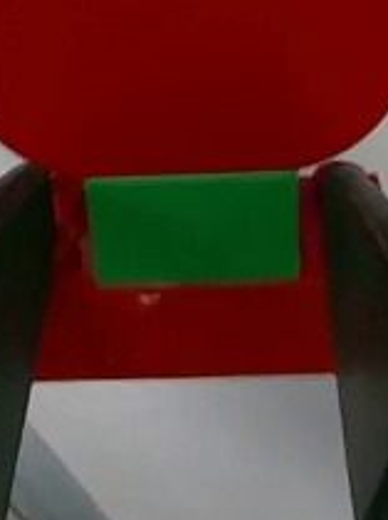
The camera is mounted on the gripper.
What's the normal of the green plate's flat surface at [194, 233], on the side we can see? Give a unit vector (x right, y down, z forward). x=-0.05, y=0.46, z=-0.88
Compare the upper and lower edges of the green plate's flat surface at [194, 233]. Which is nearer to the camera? Upper
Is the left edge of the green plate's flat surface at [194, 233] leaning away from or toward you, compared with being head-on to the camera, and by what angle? Away by 3 deg
